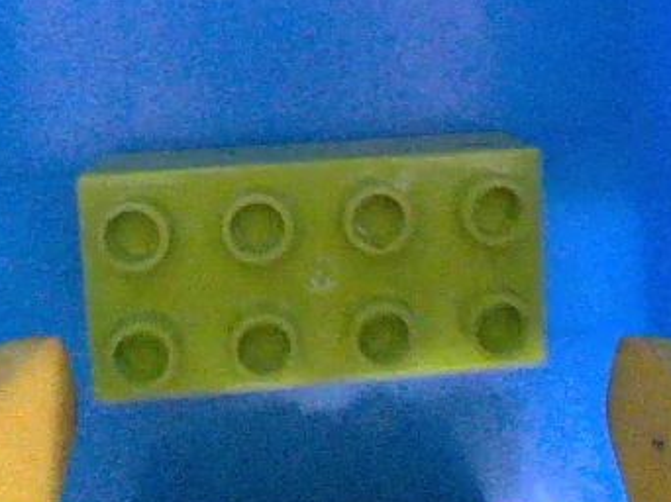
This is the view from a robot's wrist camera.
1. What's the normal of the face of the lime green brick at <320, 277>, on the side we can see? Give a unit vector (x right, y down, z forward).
[0.08, 0.29, -0.95]
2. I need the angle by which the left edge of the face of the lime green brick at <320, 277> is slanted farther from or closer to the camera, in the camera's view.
4° closer to the camera.
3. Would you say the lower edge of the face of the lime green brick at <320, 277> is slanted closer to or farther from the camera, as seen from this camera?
Farther from the camera.
